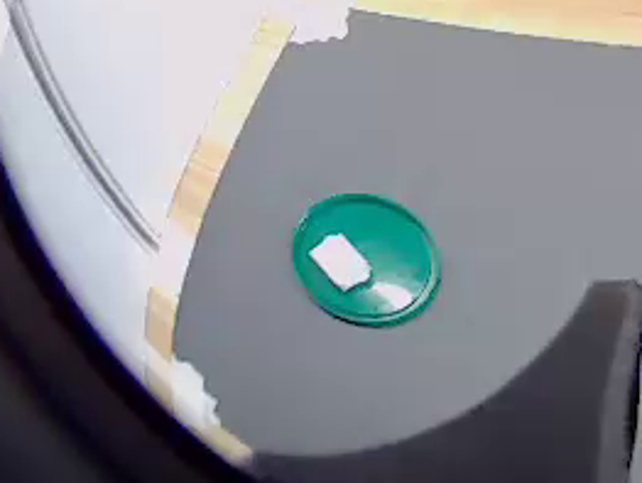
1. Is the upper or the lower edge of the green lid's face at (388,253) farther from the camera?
Upper.
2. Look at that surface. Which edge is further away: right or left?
Left.
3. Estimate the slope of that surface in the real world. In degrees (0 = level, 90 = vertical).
0°.
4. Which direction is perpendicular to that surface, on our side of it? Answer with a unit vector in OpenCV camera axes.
(-0.30, -0.49, -0.82)
